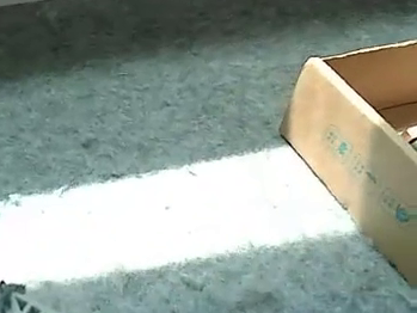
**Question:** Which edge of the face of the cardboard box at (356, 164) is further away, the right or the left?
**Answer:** Left.

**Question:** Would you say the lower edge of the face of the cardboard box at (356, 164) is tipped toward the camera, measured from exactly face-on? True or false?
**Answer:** False.

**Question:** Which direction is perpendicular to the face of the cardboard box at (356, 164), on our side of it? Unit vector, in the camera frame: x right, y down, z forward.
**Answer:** (-0.89, 0.19, -0.42)

